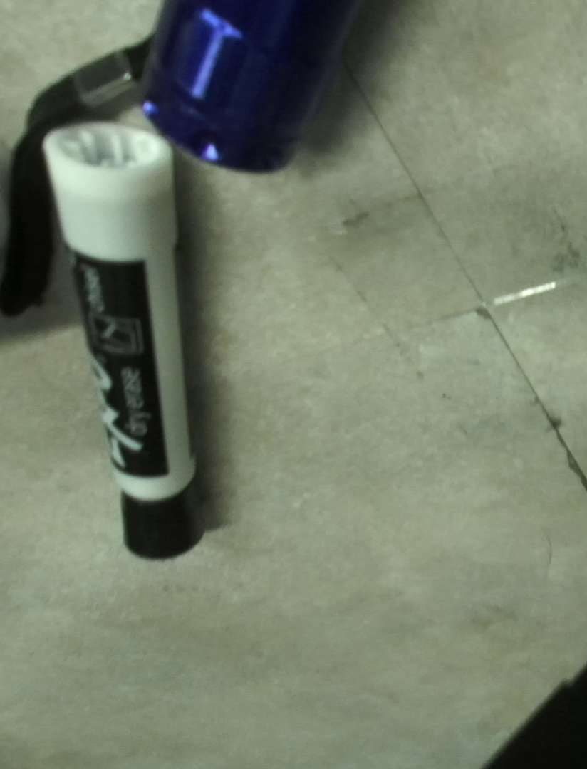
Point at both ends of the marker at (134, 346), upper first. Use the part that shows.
(99, 121) and (167, 558)
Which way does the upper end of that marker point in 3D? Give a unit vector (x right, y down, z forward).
x=0.01, y=-0.72, z=-0.69
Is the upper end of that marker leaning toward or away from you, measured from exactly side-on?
toward me
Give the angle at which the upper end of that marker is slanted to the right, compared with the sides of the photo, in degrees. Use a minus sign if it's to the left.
-9
